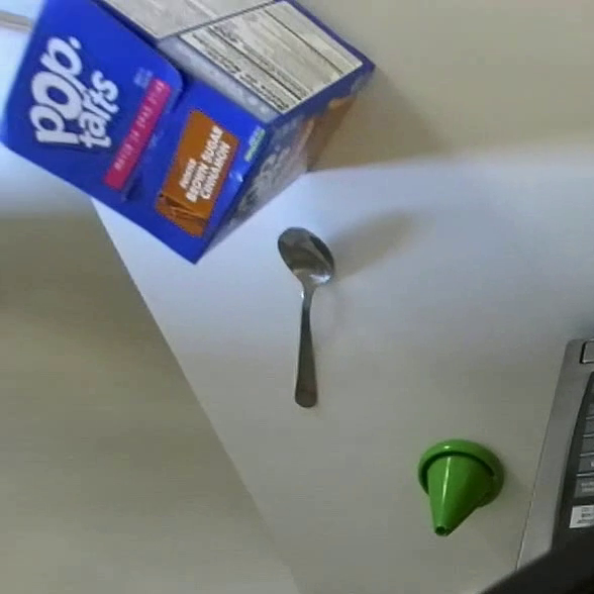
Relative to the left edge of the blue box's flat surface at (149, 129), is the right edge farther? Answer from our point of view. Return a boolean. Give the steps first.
Normal (right, down, forward): x=-0.37, y=0.51, z=-0.78
Result: False
